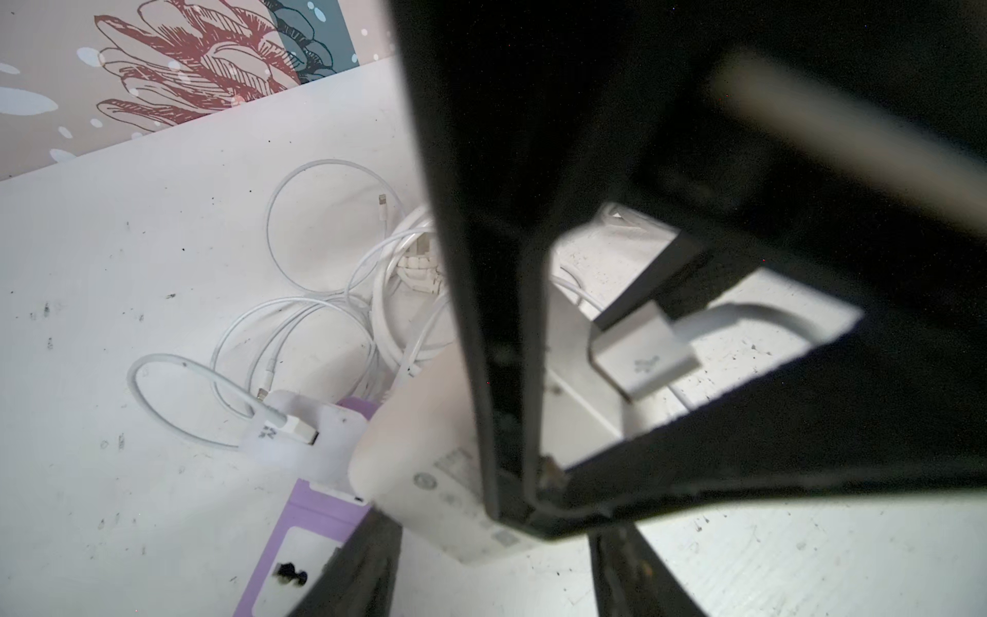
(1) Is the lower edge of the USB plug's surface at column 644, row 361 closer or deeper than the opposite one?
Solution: deeper
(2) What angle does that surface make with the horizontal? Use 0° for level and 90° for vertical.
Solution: 53 deg
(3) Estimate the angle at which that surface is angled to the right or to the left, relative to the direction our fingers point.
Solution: to the left by 11 deg
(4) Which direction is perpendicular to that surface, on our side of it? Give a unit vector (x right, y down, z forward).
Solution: [-0.16, 0.35, -0.92]
